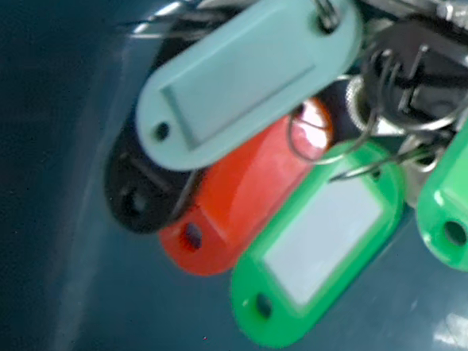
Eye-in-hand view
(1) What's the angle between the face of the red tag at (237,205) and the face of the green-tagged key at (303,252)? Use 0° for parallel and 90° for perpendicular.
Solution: 3°
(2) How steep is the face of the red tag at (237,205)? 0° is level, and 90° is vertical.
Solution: 6°
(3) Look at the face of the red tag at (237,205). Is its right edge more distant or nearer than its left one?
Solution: nearer
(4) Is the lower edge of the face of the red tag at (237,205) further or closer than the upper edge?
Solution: further
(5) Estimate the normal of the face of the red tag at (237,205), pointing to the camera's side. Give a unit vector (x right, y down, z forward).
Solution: x=-0.73, y=0.31, z=-0.61
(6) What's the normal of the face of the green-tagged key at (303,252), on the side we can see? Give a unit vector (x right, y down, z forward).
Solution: x=-0.72, y=0.28, z=-0.64
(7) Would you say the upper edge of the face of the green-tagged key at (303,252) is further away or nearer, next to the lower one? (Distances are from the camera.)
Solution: nearer
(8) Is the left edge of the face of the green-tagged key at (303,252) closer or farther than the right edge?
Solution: farther
